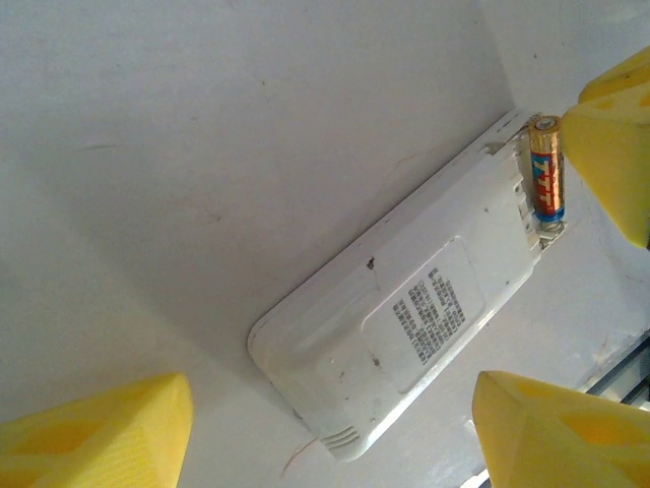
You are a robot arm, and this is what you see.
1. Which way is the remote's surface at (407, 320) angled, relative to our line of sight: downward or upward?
Downward.
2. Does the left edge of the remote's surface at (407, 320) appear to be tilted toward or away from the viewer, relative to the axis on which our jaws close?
Toward the viewer.
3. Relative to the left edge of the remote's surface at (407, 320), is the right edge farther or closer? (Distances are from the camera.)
Farther.
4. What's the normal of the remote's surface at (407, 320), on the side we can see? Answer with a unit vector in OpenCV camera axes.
[0.49, 0.16, -0.86]
